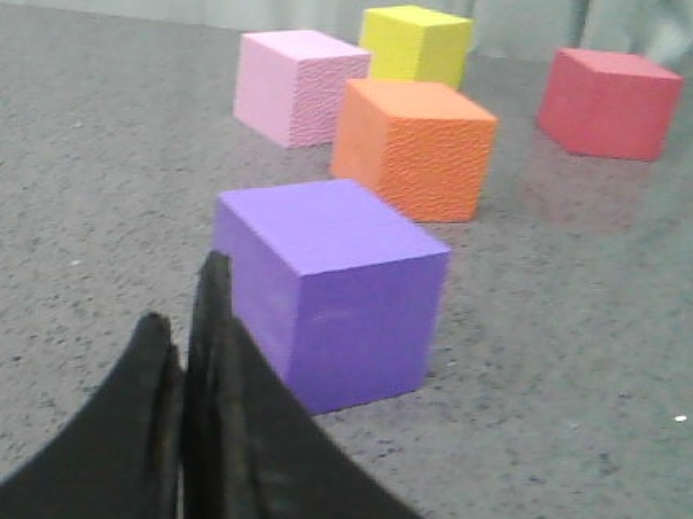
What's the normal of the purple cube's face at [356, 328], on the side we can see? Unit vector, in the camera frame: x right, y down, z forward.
x=0.56, y=0.46, z=-0.69
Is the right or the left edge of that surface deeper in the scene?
the right edge
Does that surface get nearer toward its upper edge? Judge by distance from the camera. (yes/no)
yes
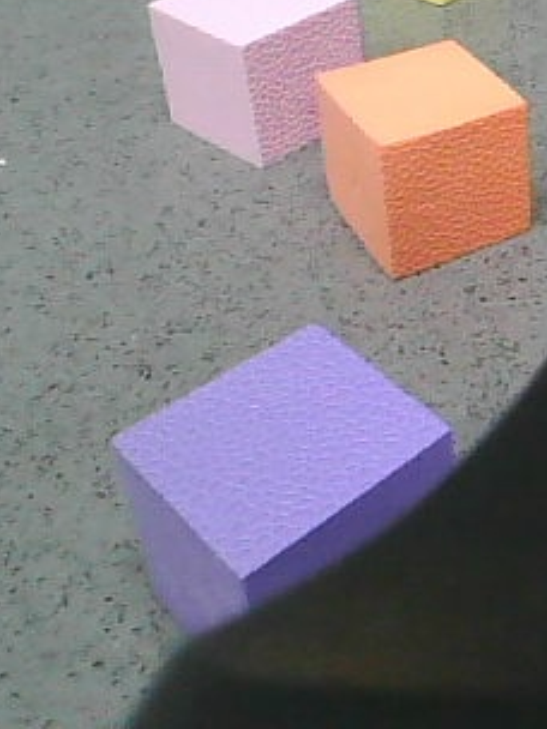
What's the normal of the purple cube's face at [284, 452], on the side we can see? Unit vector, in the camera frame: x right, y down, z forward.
x=-0.16, y=-0.73, z=-0.66
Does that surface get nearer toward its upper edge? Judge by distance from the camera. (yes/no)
no
